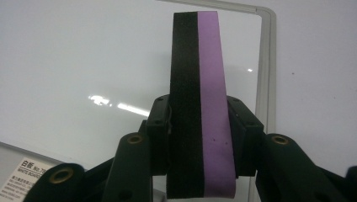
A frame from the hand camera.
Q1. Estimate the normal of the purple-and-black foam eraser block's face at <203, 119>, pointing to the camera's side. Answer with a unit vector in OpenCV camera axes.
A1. x=-0.03, y=-0.44, z=-0.90

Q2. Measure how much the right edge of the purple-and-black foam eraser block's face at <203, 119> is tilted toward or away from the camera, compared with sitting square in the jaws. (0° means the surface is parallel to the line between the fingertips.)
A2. Toward the camera by 2°.

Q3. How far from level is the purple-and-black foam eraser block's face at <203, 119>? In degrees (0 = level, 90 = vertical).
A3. 4°.

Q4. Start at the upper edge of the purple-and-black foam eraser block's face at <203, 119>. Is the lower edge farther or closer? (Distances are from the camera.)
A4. Closer.

